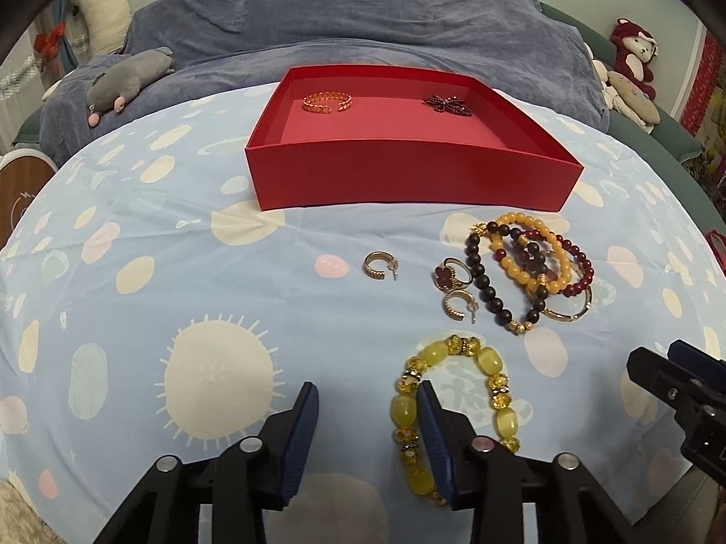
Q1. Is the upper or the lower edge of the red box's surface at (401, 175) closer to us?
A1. The upper edge

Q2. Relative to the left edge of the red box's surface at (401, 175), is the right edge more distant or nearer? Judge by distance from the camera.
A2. More distant

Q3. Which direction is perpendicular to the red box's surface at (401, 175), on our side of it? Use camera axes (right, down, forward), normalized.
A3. x=0.10, y=0.79, z=-0.60

